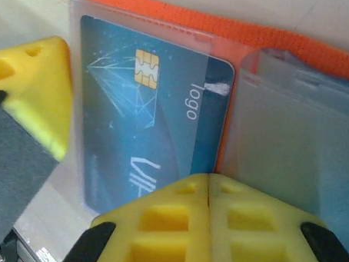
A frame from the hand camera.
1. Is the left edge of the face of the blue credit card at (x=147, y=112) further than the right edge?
Yep.
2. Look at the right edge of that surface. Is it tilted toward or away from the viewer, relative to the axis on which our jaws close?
Toward.
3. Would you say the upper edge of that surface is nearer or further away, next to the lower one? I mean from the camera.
Nearer.
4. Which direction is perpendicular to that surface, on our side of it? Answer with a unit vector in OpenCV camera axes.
x=-0.59, y=0.40, z=-0.70
